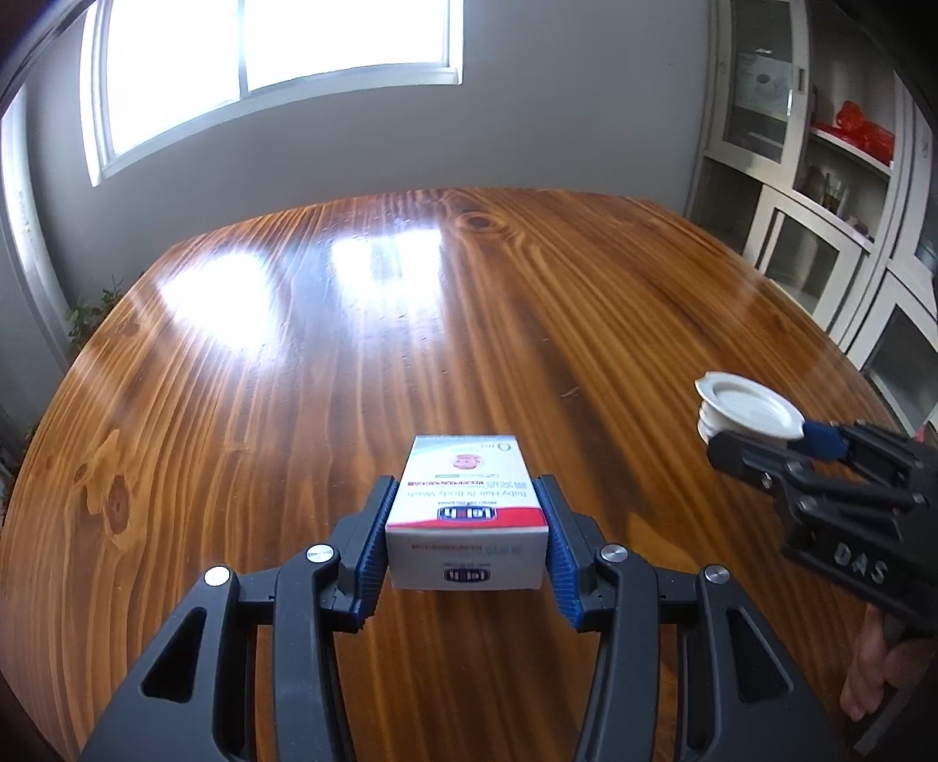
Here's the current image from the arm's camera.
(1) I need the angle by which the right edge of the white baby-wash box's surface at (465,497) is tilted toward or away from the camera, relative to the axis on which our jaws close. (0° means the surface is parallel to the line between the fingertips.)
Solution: Toward by 1°
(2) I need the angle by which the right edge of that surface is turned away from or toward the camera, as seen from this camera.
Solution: Toward by 1°
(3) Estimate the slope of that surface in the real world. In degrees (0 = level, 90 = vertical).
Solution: 27°
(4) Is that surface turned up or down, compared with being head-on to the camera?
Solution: Up
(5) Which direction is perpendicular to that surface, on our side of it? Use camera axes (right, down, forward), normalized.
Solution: x=-0.01, y=-0.95, z=-0.30
